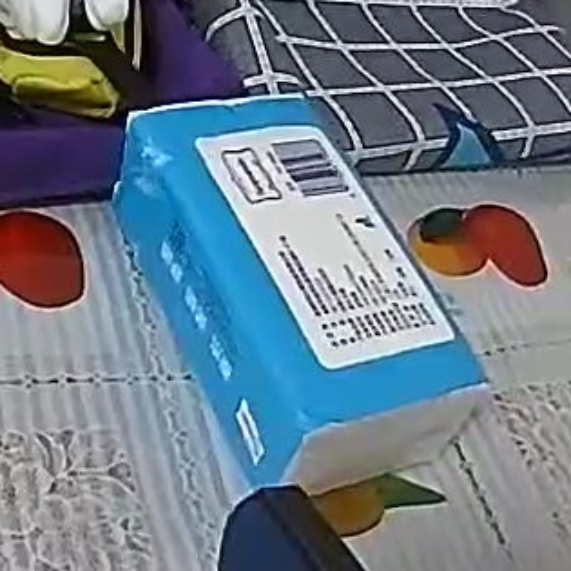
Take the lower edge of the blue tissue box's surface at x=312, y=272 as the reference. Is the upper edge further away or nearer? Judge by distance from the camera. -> further away
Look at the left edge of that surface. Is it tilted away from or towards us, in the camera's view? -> towards us
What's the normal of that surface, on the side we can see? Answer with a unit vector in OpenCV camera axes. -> (0.33, -0.63, -0.70)
